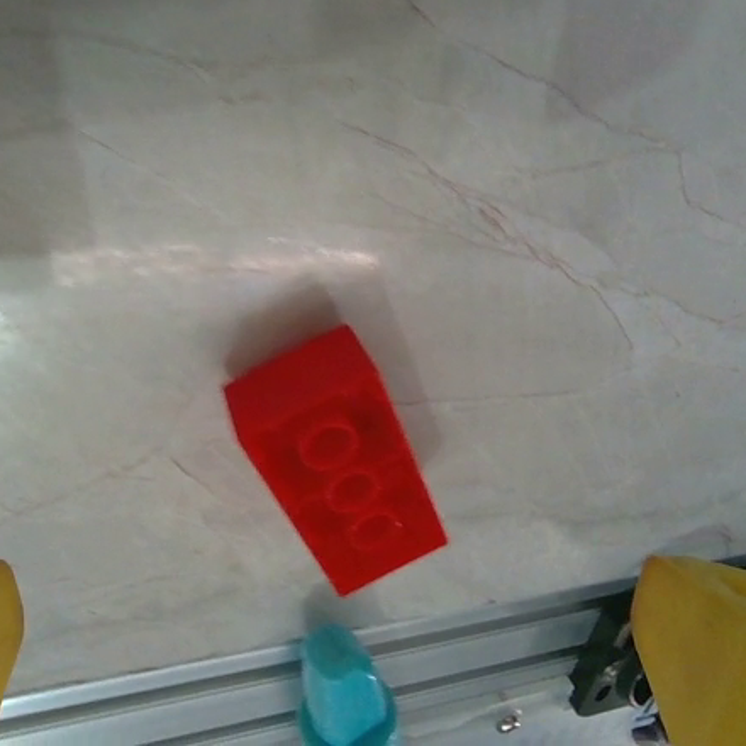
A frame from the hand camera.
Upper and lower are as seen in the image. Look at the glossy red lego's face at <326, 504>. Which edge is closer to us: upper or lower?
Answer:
Upper
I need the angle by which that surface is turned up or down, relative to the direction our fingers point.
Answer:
6° down
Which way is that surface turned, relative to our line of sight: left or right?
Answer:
Right
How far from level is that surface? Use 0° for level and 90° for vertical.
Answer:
1°
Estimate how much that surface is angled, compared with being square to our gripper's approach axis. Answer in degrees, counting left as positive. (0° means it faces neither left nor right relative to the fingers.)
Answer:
-18
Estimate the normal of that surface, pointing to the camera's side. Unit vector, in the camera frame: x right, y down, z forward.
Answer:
(0.37, 0.55, -0.75)
